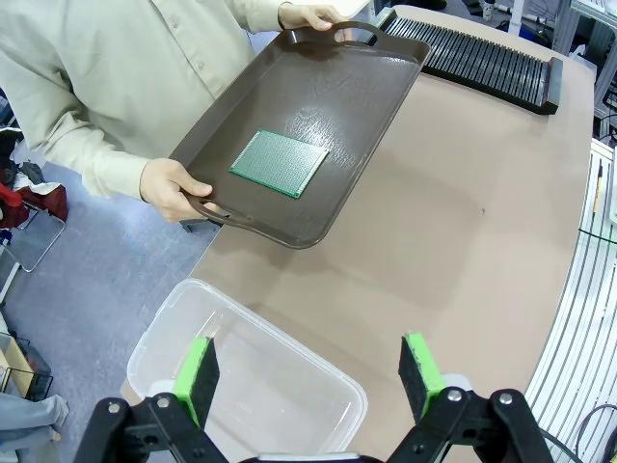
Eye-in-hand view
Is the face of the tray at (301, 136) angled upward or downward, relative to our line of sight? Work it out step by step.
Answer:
Normal (right, down, forward): (-0.26, -0.40, -0.88)
Result: Upward
